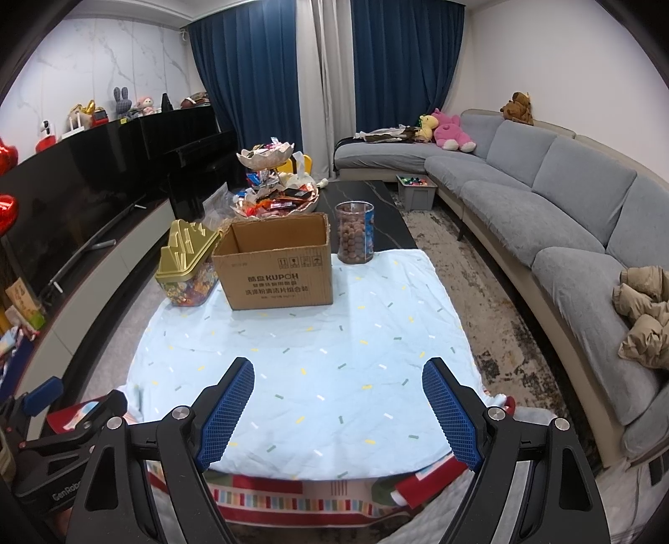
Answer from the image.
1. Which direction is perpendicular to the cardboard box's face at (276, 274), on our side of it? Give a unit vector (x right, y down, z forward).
x=0.03, y=0.61, z=-0.79
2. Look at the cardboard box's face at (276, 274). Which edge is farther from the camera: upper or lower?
The lower edge
